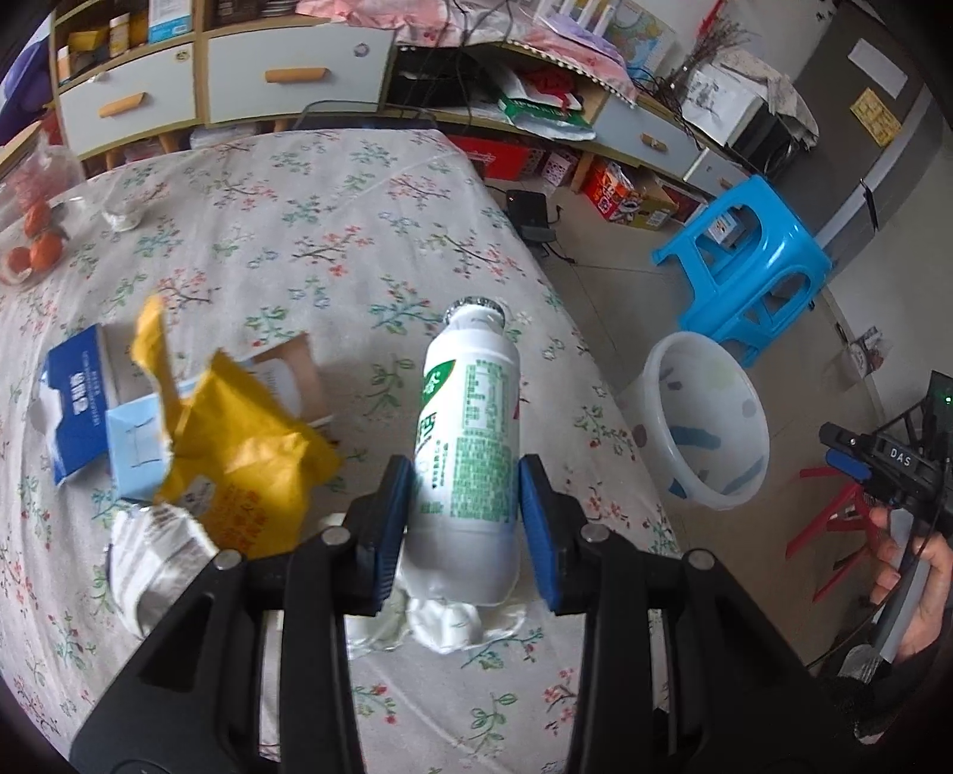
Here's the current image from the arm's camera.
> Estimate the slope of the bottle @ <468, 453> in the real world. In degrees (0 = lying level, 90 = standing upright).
5°
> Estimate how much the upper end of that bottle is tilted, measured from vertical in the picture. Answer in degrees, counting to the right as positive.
2
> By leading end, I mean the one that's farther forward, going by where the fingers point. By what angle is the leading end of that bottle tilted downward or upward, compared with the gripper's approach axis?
39° up
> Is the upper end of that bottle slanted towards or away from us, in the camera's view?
away
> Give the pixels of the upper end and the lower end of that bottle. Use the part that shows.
<473, 299> and <461, 605>
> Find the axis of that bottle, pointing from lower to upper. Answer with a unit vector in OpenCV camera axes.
[0.02, -0.83, 0.55]
